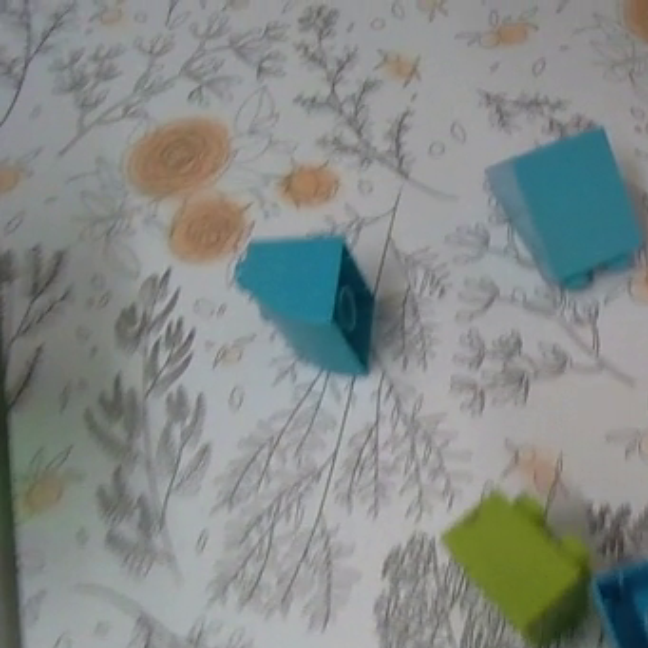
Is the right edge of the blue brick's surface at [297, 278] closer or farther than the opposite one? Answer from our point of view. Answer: Closer
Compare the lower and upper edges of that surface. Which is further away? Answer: Upper
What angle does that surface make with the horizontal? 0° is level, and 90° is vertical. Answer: 2°
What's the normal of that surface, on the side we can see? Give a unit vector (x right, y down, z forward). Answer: x=-0.35, y=-0.53, z=-0.77
